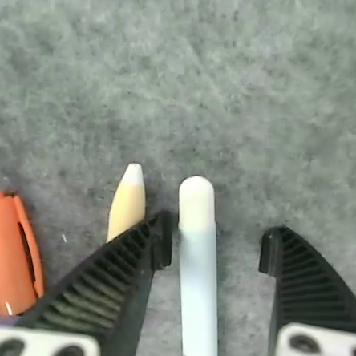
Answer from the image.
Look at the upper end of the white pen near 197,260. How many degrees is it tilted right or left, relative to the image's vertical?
Left by 1°.
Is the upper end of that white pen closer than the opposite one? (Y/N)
Y
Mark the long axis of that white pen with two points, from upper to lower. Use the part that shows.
195,176 and 198,355
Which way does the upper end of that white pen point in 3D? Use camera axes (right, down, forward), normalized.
[-0.02, -0.98, -0.19]
